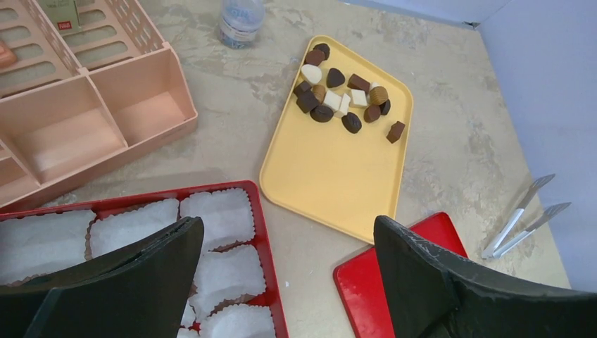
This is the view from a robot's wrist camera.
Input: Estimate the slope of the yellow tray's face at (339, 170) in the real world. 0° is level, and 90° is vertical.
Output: 0°.
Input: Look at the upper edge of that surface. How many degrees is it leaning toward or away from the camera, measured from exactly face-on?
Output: 18° away from the camera.
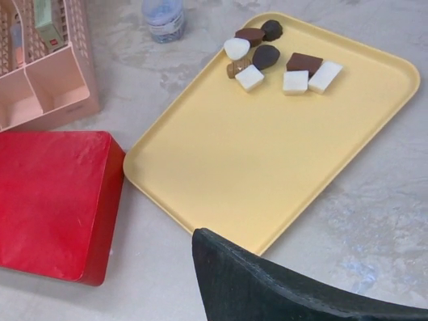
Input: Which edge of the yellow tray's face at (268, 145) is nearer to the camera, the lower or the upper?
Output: The lower edge.
